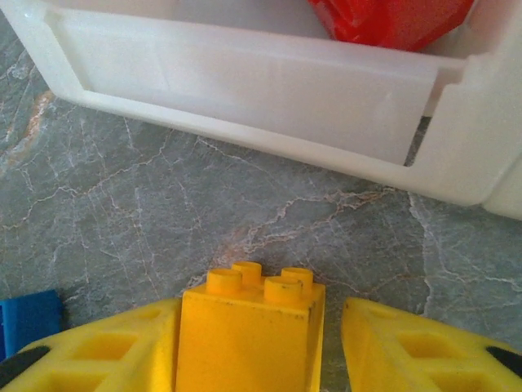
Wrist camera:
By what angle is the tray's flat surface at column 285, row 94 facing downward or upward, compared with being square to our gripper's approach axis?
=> Down by 12 degrees.
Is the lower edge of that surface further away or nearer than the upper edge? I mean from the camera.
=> Further away.
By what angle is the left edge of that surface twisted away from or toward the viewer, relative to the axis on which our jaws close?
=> Away by 25 degrees.
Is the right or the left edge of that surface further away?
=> Left.
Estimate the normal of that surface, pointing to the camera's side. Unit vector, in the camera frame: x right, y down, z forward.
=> [-0.43, 0.57, -0.70]
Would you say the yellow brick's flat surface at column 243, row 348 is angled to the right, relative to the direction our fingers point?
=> No.
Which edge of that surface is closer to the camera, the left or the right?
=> Right.
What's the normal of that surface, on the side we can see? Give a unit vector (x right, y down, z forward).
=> [-0.29, -0.08, -0.95]
